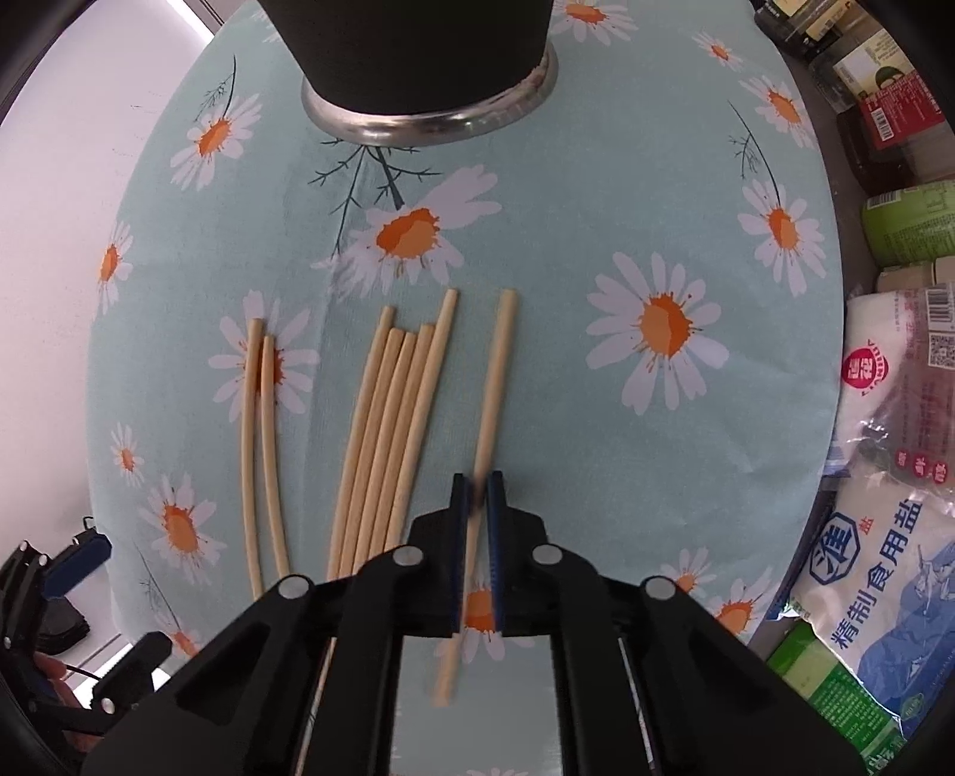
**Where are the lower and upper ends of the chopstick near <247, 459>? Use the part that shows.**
<259, 599> and <258, 318>

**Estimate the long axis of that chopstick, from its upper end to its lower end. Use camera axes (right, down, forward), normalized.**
(-0.14, 0.99, 0.05)

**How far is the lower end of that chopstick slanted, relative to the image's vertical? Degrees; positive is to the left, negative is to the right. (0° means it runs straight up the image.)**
0

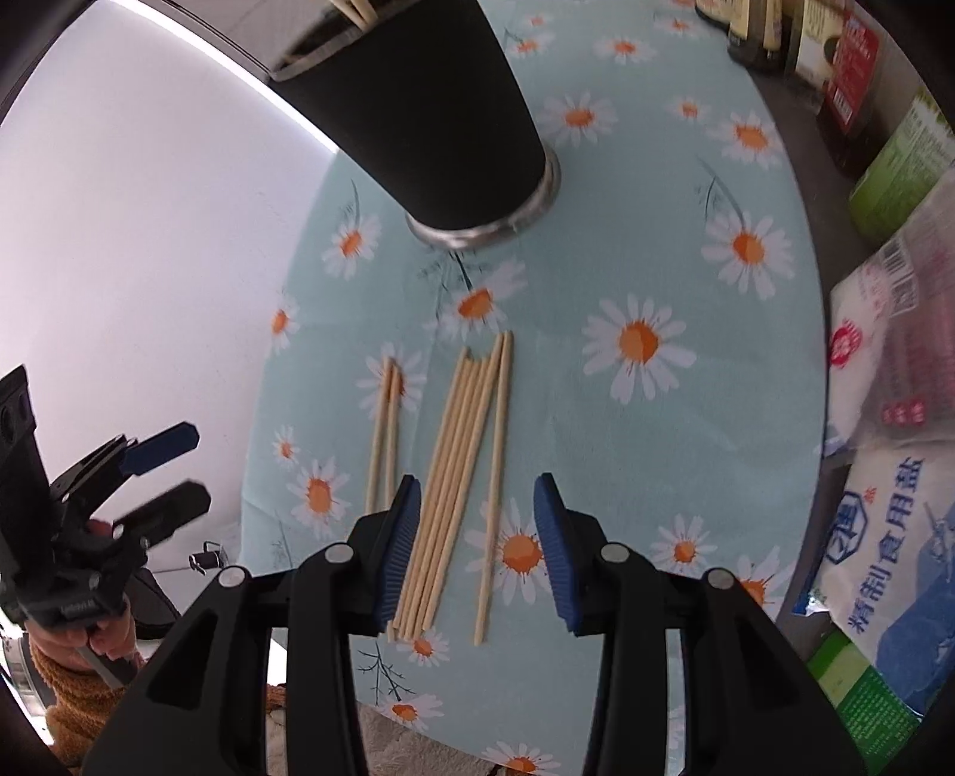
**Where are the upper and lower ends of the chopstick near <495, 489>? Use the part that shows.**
<507, 331> and <479, 645>

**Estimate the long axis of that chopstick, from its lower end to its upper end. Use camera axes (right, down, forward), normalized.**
(0.08, -0.99, 0.11)

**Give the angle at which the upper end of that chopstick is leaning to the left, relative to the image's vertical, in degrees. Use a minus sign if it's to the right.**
-5

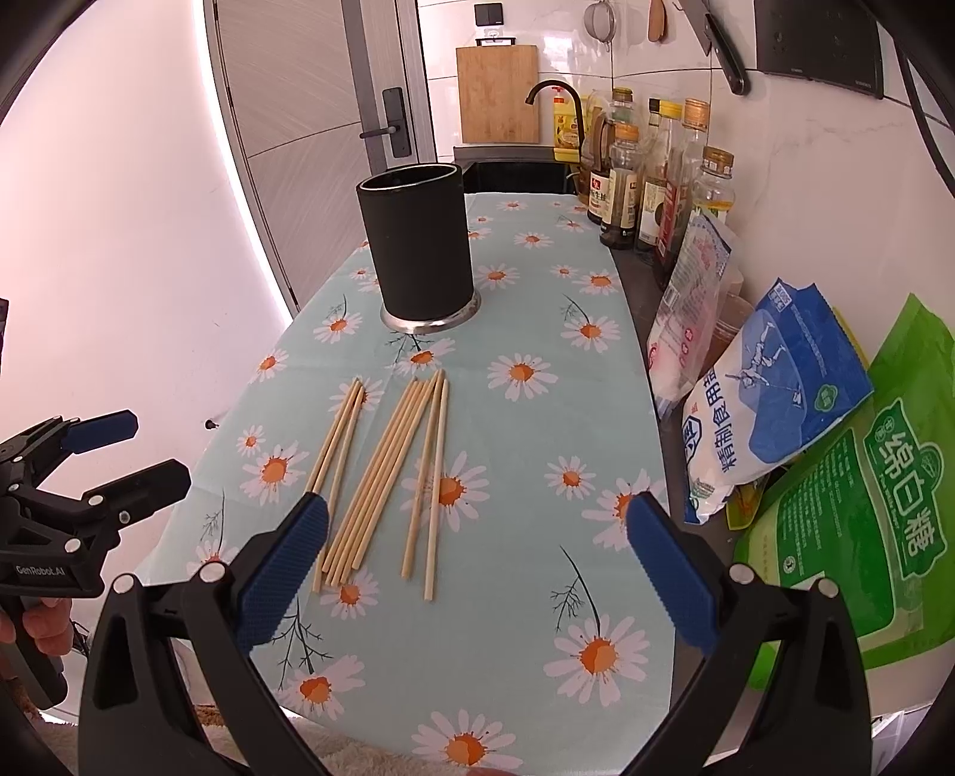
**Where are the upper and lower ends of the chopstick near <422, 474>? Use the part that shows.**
<442, 369> and <405, 578>

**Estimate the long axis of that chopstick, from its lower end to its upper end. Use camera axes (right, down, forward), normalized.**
(0.07, -0.73, 0.68)

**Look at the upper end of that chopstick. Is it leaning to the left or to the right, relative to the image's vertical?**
Right.

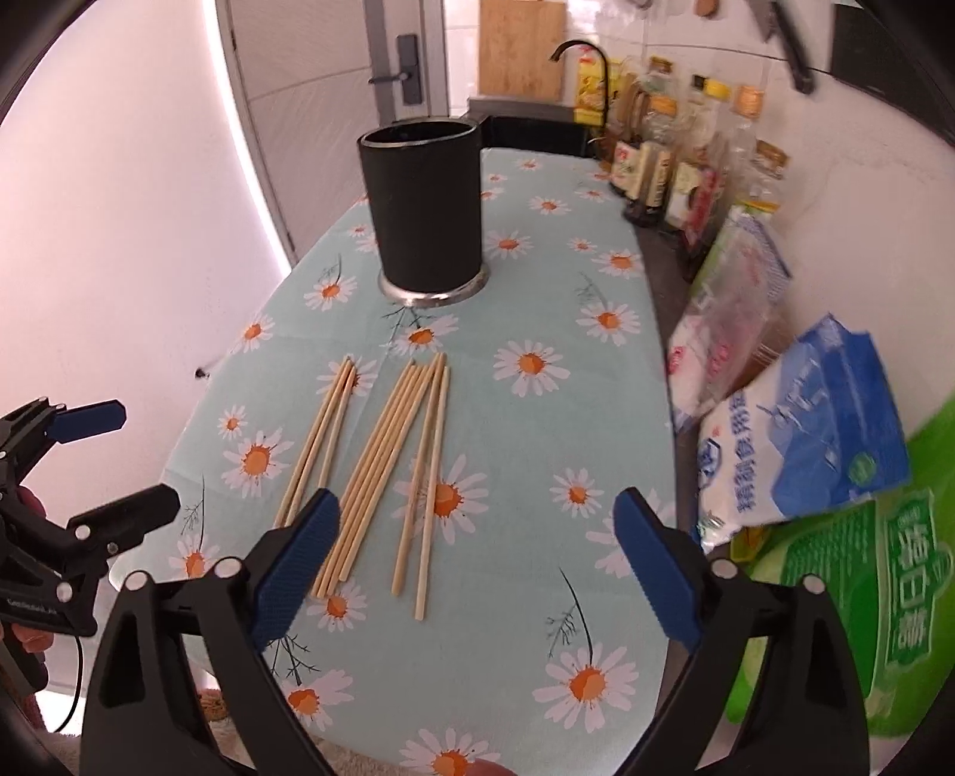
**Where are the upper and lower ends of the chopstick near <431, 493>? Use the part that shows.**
<447, 365> and <419, 620>

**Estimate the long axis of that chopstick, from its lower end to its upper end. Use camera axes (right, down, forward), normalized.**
(0.05, -0.82, 0.57)

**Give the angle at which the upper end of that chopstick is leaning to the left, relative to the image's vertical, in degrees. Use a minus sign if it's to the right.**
-6

